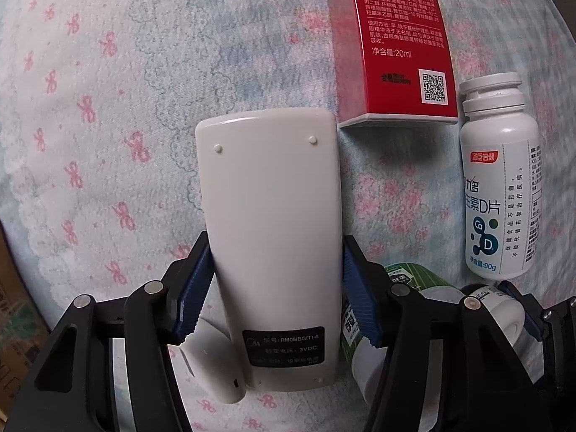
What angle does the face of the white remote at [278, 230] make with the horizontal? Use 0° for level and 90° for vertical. 5°
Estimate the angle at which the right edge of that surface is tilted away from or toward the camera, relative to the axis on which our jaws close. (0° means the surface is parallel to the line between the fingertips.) toward the camera by 2°
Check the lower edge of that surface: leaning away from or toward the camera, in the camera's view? away from the camera
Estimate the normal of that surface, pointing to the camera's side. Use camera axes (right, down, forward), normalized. [0.02, 0.25, -0.97]
